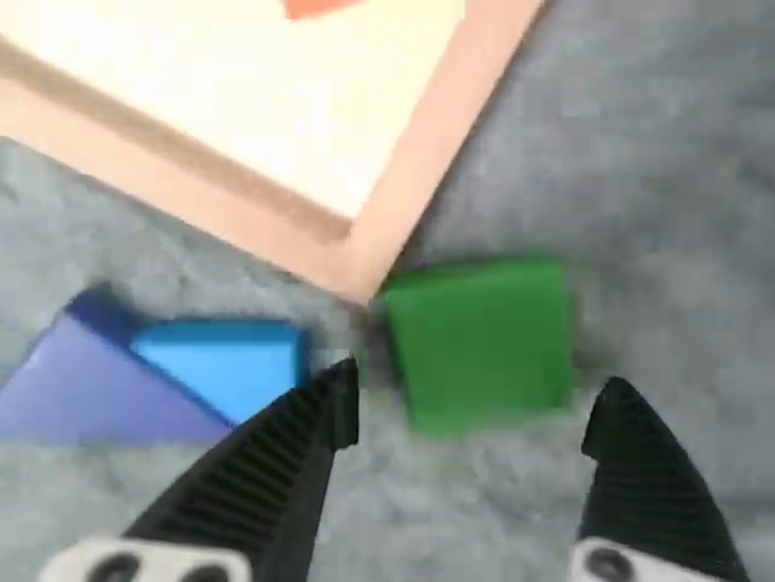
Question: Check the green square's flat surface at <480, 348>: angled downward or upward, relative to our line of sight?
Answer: Down.

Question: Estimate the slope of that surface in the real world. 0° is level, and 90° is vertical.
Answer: 2°.

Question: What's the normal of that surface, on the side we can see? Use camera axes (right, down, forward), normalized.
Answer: (0.00, 0.41, -0.91)

